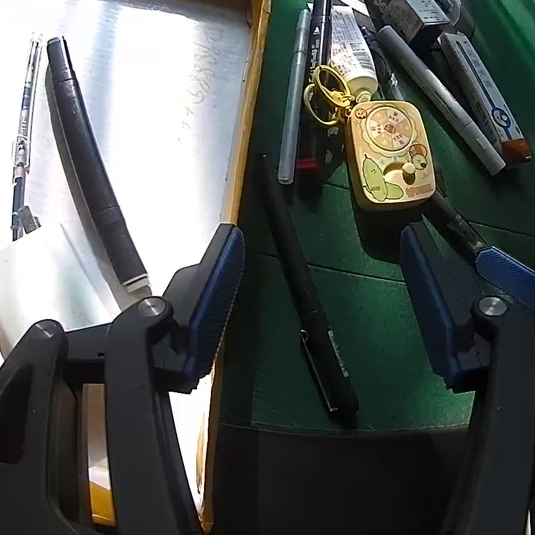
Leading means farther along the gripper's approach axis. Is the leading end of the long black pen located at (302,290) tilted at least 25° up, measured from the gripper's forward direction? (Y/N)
Y
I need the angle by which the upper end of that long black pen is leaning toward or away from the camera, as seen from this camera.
Away from the camera by 5°.
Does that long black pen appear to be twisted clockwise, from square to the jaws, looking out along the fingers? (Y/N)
N
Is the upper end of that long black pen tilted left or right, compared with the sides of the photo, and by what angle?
Left by 18°.
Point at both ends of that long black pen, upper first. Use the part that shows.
(261,155) and (348,421)
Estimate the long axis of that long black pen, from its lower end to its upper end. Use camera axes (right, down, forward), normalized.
[-0.27, -0.95, 0.16]
